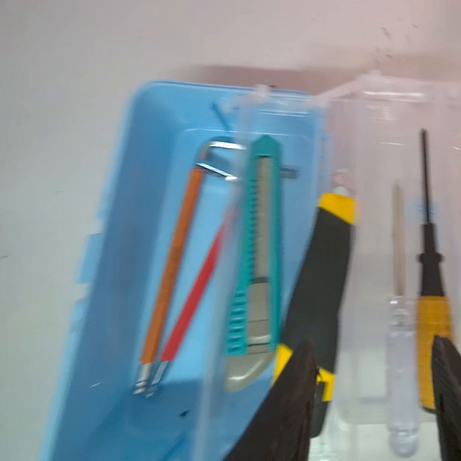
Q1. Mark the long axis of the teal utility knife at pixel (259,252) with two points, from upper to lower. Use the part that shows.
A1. (267,135) and (250,389)

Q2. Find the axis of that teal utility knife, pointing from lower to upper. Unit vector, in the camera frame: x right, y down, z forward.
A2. [0.07, -0.98, 0.18]

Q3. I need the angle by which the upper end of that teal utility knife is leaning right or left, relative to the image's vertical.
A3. Right by 4°

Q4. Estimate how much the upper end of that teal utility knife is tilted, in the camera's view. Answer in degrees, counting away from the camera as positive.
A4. 8

